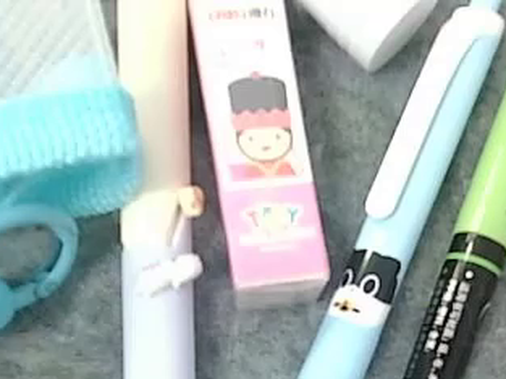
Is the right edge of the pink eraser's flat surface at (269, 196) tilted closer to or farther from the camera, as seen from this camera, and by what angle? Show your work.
Normal (right, down, forward): (0.00, -0.36, -0.93)
Result: 1 degree farther
